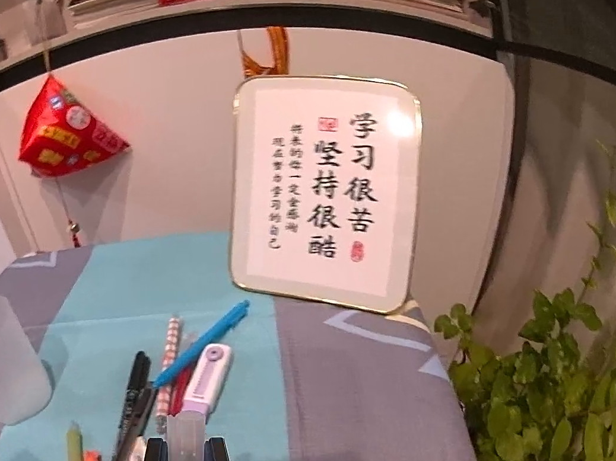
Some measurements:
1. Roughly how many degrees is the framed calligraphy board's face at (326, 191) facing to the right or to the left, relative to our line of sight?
To the left by 6 degrees.
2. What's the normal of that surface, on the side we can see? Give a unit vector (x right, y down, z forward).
[-0.15, 0.00, -0.99]
